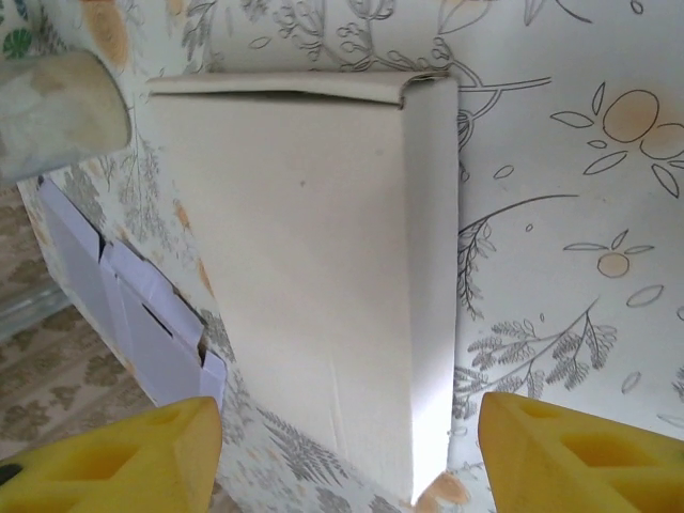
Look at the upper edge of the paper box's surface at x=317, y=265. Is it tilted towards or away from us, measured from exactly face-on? towards
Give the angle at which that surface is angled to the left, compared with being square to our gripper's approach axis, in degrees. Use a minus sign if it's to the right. 39
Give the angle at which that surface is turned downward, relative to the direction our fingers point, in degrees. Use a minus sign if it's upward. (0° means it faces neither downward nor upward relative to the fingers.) 10
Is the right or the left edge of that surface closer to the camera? right
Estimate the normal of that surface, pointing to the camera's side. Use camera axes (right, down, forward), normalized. x=-0.62, y=0.46, z=-0.64
